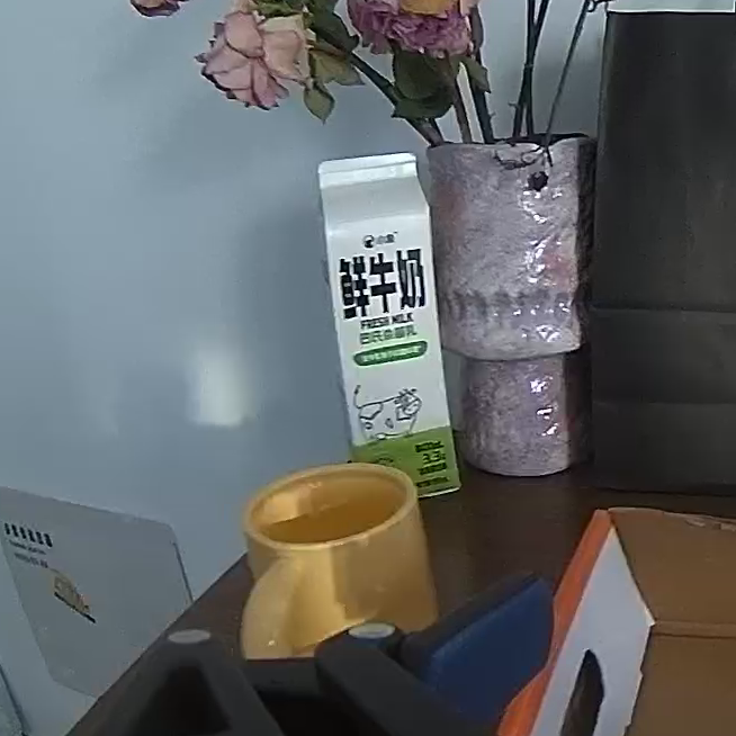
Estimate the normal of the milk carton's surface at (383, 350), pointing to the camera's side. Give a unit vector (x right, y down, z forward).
[0.14, 0.23, -0.96]
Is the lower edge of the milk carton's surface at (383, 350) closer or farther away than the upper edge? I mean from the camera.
Farther away
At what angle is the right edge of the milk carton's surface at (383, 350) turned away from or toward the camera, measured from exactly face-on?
Away by 9°
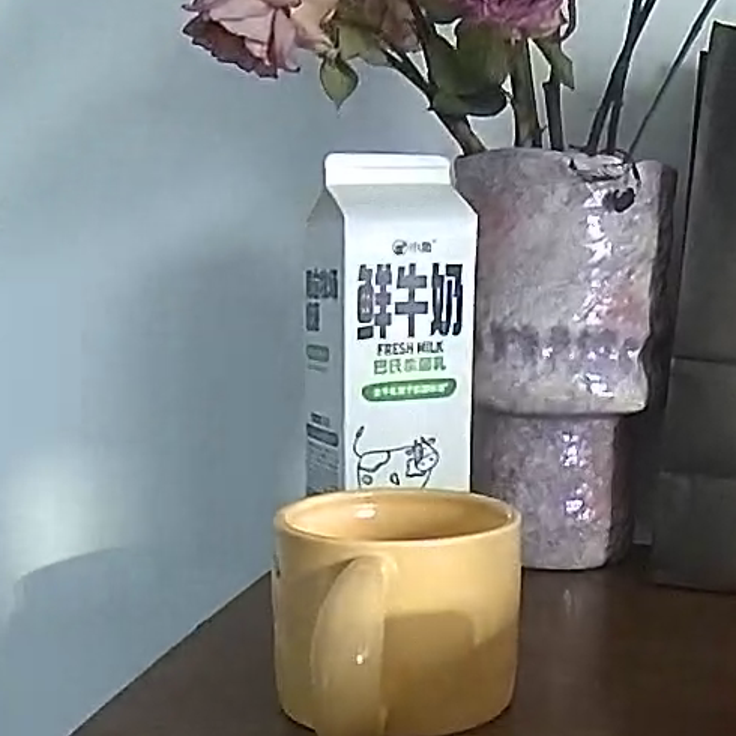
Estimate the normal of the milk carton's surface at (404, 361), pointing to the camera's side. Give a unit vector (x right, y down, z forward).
[0.34, 0.07, -0.94]
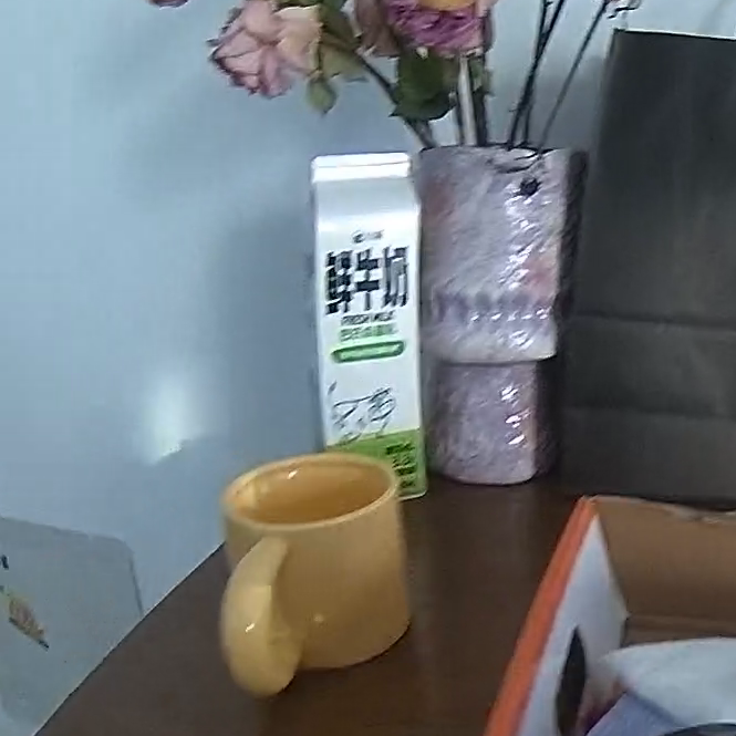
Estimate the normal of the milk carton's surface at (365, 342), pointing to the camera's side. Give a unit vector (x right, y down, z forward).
[0.20, 0.19, -0.96]
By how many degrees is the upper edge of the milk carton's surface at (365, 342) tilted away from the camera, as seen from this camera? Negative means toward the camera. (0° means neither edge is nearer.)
-10
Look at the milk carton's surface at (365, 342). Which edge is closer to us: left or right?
Left
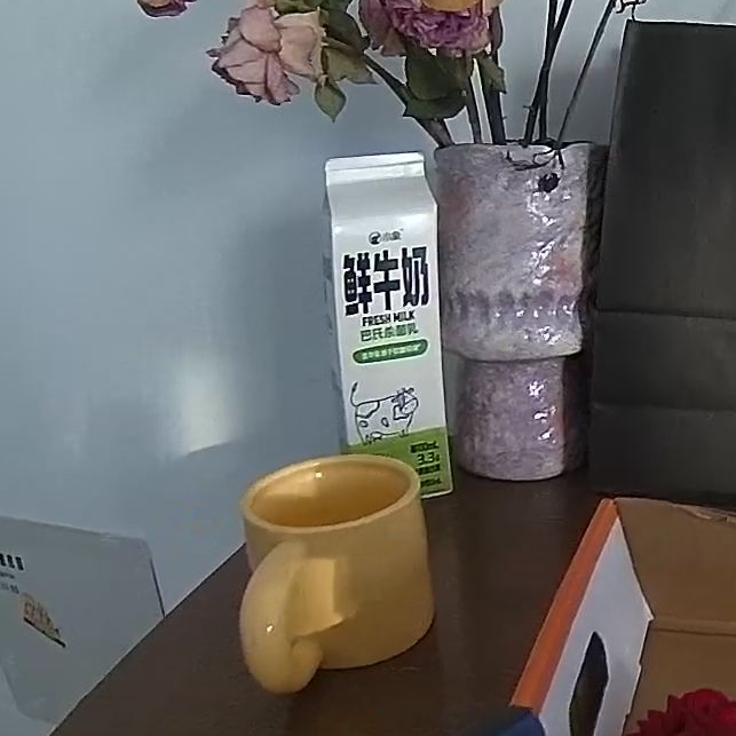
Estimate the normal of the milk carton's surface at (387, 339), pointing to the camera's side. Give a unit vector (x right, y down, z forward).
[0.17, 0.20, -0.96]
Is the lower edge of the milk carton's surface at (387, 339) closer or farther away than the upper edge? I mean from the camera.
Farther away
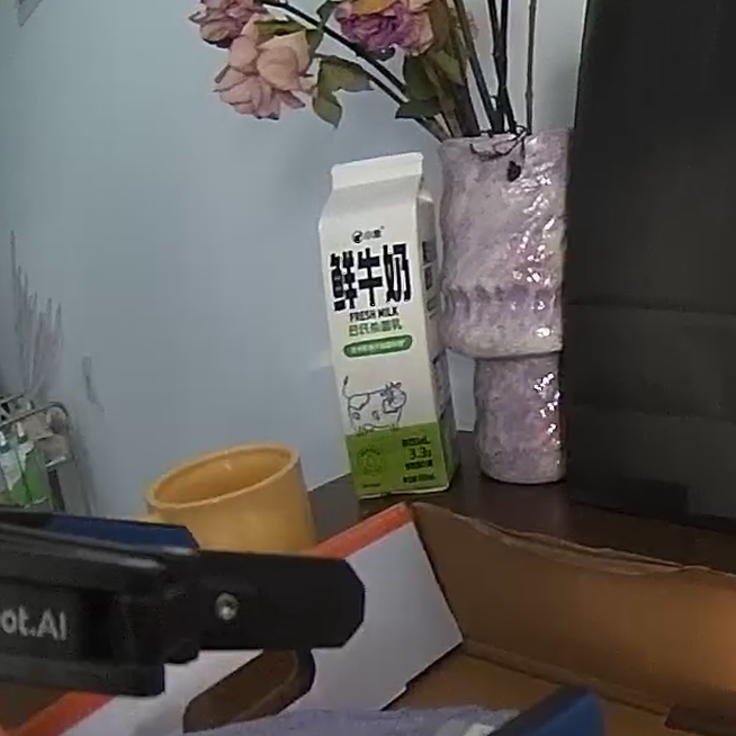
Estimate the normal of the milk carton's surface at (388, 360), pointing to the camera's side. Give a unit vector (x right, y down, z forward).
[-0.24, 0.20, -0.95]
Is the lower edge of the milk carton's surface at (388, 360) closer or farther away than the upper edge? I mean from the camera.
Farther away
